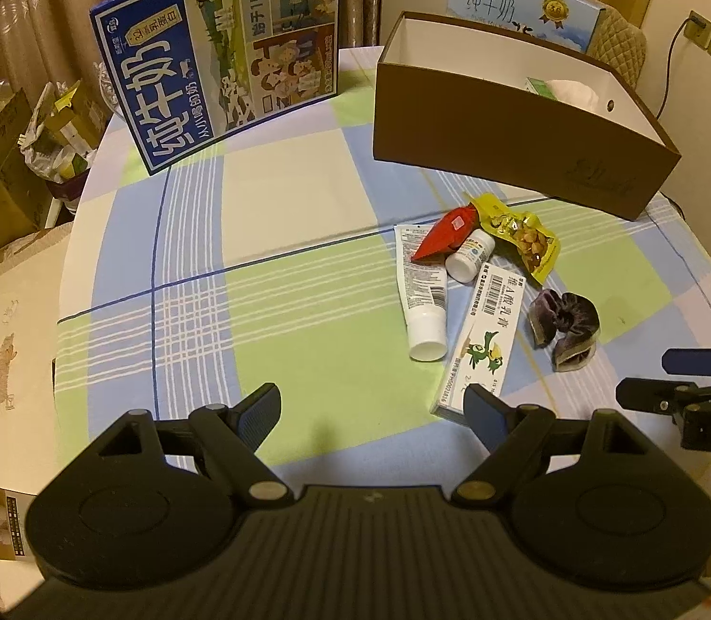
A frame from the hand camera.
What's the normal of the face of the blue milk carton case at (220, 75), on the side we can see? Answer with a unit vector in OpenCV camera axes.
[0.59, 0.72, -0.35]
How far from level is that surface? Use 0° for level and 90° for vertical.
88 deg
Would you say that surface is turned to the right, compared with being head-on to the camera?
yes
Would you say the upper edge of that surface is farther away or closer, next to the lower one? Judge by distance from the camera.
closer
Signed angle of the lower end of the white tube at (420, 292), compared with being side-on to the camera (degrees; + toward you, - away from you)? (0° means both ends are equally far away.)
46
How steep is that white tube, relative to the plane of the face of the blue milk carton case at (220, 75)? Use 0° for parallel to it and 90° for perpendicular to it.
53 deg
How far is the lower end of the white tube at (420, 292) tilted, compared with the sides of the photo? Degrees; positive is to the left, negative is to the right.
-14
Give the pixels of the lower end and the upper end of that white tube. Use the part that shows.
(436, 360) and (402, 224)
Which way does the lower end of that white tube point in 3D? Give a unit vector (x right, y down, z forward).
[0.05, 0.74, -0.67]
